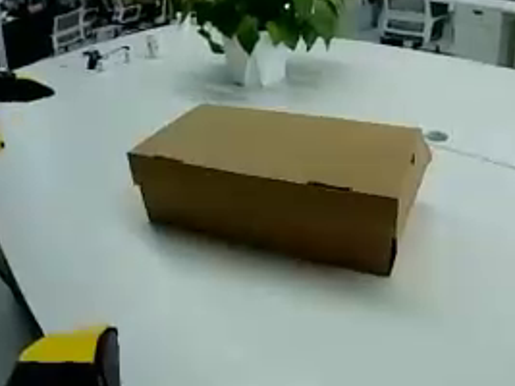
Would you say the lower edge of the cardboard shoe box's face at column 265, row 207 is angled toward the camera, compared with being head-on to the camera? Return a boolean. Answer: false
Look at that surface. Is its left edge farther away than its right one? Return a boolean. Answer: true
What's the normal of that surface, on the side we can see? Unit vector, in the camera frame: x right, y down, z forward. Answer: x=-0.45, y=0.54, z=-0.71
